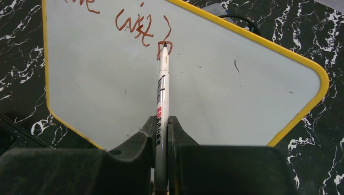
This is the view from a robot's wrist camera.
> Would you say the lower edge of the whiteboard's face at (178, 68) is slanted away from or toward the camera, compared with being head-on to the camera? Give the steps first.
Normal (right, down, forward): [-0.38, 0.39, -0.84]
Result: away
